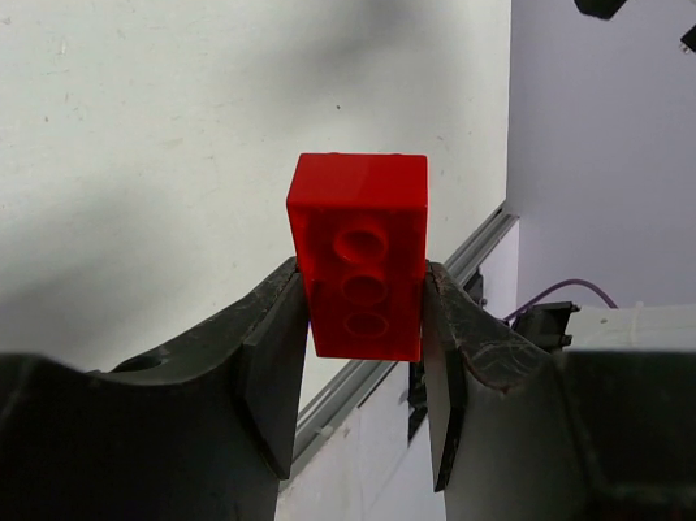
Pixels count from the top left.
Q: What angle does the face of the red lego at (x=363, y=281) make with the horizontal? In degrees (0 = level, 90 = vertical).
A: 66°
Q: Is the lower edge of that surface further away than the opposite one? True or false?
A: true
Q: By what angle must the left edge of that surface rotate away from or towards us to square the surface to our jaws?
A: turn it 2° towards us
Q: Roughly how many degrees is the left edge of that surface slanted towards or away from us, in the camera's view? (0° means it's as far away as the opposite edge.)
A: 6° away from us
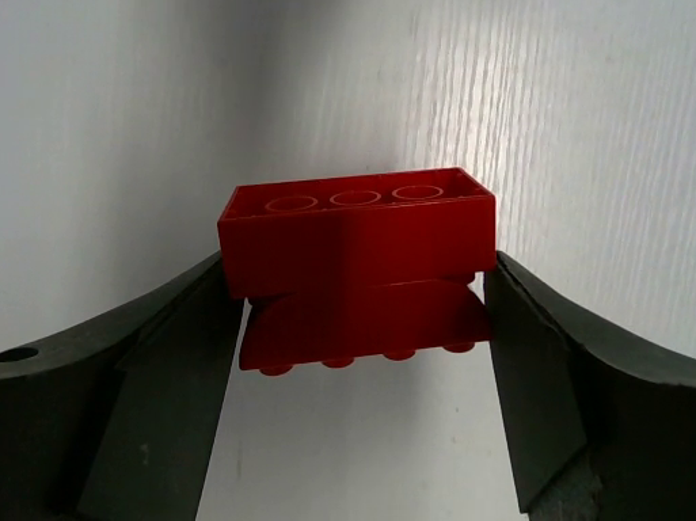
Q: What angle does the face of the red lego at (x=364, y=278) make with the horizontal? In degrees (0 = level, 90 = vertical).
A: 12°
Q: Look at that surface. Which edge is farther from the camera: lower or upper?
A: the lower edge
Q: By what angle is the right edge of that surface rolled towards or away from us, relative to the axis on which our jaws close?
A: 7° away from us
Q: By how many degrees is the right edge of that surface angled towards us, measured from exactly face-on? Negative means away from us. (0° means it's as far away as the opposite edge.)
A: -5
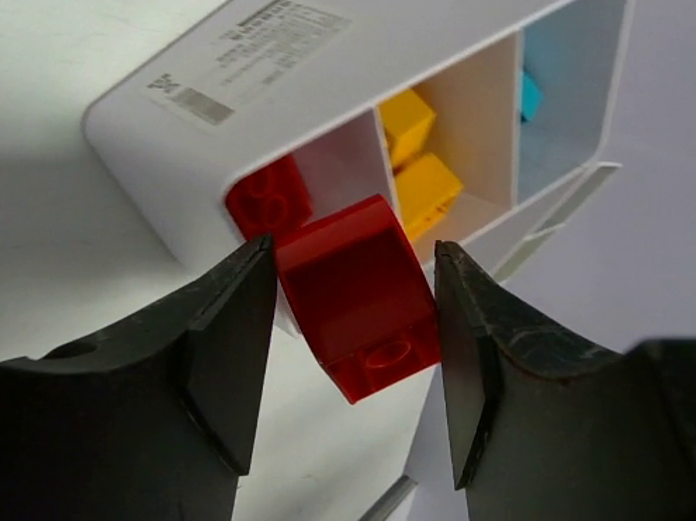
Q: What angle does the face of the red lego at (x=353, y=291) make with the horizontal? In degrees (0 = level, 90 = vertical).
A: 60°
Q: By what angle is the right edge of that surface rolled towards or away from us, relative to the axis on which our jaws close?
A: 5° away from us
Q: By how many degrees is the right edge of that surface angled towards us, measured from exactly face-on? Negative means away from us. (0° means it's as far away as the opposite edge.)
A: -2
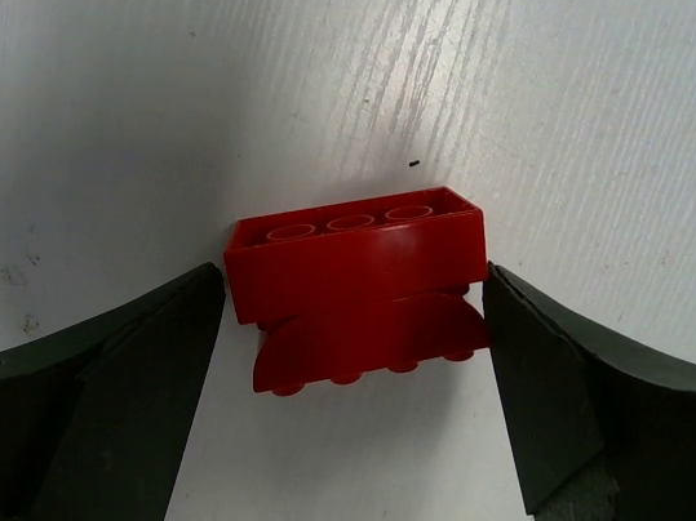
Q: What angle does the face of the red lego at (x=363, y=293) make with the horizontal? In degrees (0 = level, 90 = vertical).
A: 5°
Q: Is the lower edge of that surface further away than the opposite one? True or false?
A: true
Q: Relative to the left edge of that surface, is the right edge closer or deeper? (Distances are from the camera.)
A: deeper
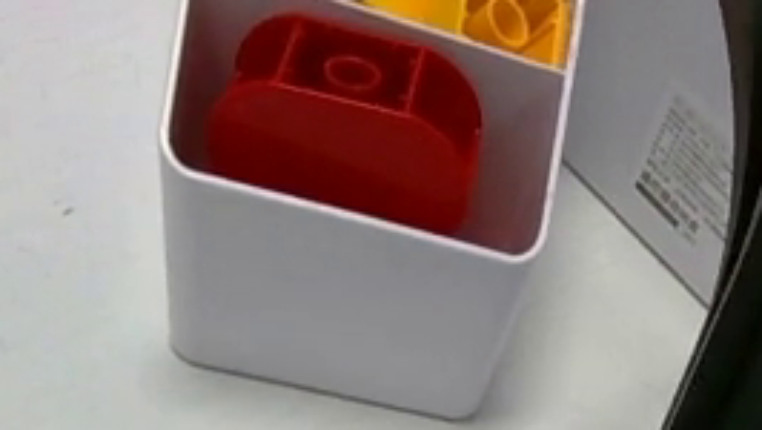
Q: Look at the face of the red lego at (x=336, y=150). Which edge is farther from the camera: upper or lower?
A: the lower edge
